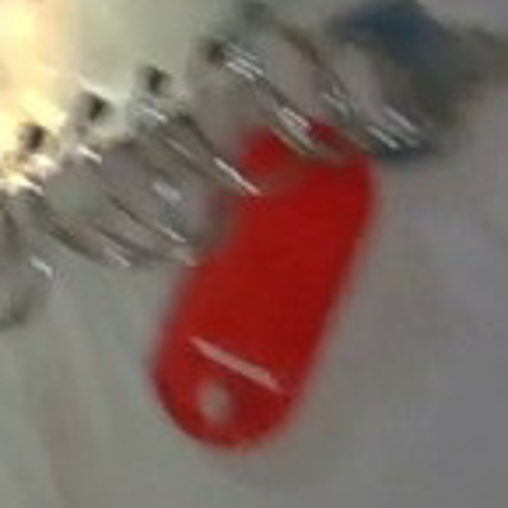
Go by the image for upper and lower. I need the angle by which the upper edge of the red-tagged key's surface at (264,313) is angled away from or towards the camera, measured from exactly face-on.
towards the camera by 6°
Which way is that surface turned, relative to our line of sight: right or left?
right
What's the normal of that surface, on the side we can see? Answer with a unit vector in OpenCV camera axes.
(0.61, 0.05, -0.79)
